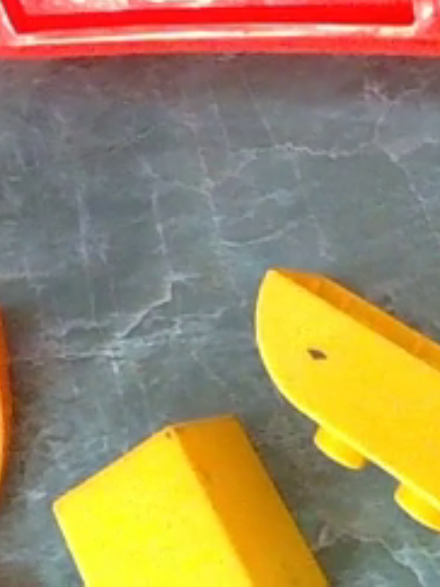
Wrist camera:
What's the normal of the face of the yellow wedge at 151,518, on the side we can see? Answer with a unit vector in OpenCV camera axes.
(-0.39, -0.03, -0.92)

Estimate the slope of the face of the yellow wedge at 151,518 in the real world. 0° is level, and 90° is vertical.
1°

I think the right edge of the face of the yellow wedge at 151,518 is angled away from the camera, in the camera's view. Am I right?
No

